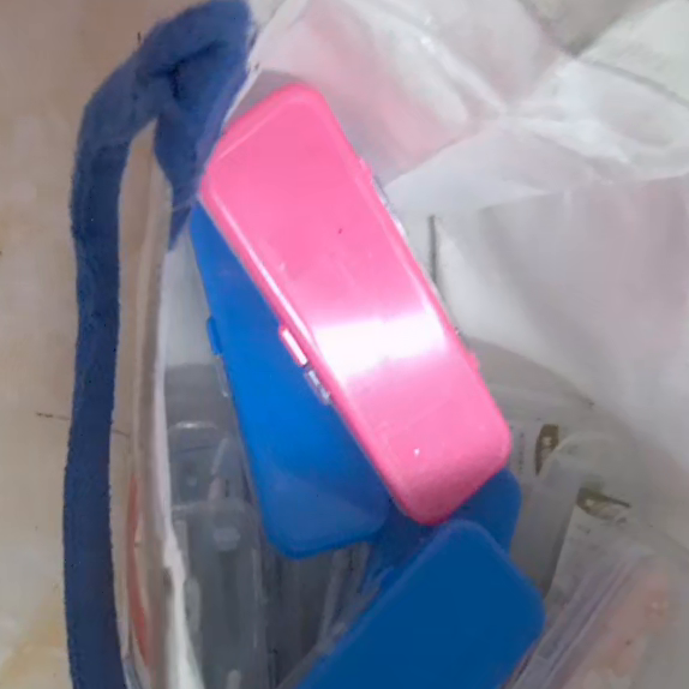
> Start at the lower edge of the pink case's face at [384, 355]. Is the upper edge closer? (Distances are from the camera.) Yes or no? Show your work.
Normal (right, down, forward): (0.19, 0.28, -0.94)
Result: yes
